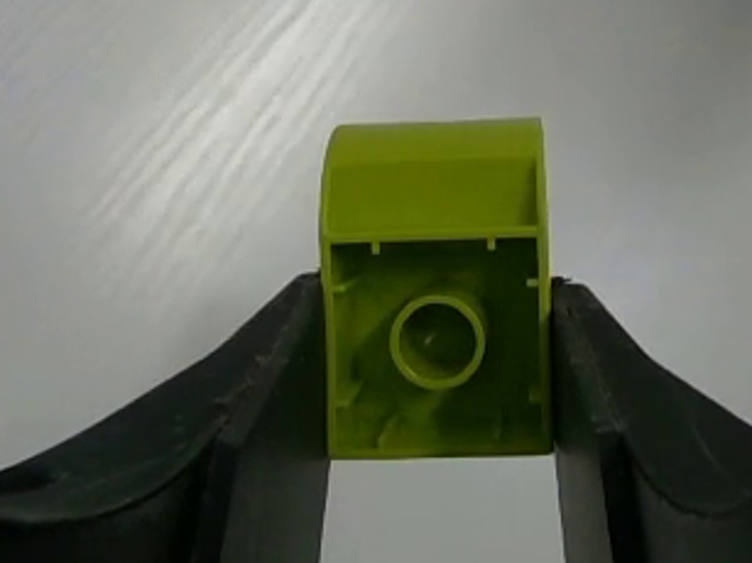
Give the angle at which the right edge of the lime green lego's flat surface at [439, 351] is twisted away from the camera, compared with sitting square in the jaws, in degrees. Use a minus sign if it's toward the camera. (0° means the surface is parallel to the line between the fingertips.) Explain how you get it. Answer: Normal (right, down, forward): (-0.16, 0.03, -0.99)
Line between the fingertips: (0.99, 0.00, -0.11)
Result: -3
